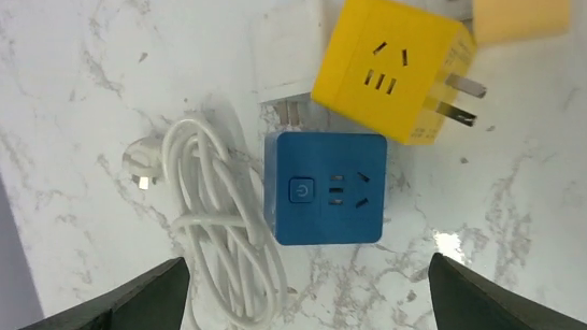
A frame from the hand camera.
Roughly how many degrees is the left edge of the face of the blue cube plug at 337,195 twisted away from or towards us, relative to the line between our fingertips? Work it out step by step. Normal (right, down, forward): x=0.17, y=0.06, z=-0.98
Line between the fingertips: x=1.00, y=-0.01, z=-0.05
Result: 13 degrees towards us
